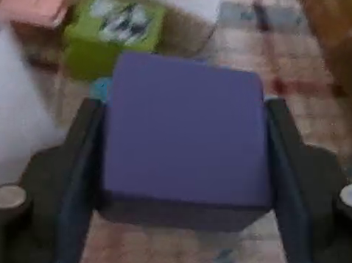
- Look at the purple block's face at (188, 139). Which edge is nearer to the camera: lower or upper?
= the lower edge
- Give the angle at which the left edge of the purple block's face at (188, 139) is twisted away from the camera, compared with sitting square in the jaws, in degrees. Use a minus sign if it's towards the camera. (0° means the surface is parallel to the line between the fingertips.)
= -12
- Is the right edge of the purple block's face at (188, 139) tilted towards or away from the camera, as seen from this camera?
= away from the camera
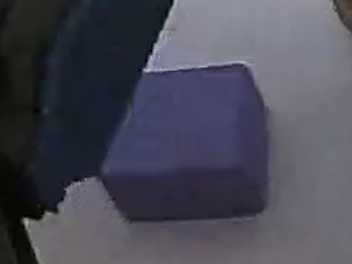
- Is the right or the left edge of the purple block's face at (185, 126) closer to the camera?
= the right edge
